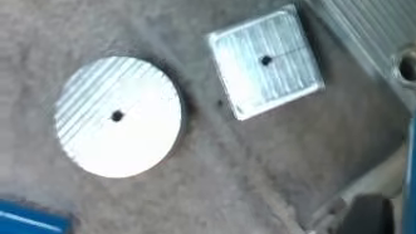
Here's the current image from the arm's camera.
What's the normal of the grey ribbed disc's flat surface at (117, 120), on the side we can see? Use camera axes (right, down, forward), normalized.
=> [-0.09, -0.01, -1.00]
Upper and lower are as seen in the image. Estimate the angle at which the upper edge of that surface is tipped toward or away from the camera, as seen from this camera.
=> 1° away from the camera
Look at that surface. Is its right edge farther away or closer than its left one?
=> closer
